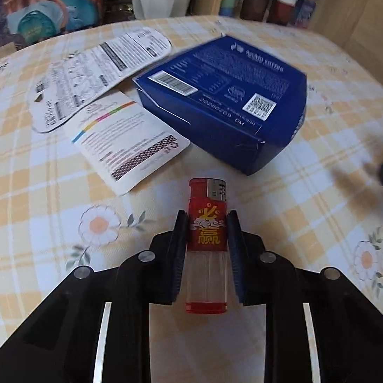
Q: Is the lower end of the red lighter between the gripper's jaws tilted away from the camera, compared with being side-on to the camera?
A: no
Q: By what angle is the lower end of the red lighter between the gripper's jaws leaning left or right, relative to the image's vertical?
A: left by 3°
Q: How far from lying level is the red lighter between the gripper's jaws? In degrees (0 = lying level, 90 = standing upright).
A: 5°
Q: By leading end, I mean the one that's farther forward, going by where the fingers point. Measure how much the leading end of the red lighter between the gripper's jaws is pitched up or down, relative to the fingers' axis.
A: up by 44°
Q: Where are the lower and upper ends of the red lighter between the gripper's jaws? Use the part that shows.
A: (x=203, y=313) and (x=210, y=178)
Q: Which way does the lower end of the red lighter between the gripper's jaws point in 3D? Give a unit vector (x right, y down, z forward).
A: [-0.08, 0.92, -0.37]
